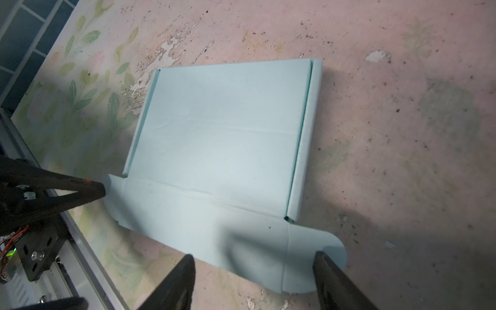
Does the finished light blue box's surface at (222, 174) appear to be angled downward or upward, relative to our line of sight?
upward
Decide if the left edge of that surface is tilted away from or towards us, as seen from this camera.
away from us
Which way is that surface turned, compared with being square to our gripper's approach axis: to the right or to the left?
to the left
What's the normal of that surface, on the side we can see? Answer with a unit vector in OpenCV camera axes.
[-0.34, -0.24, -0.91]
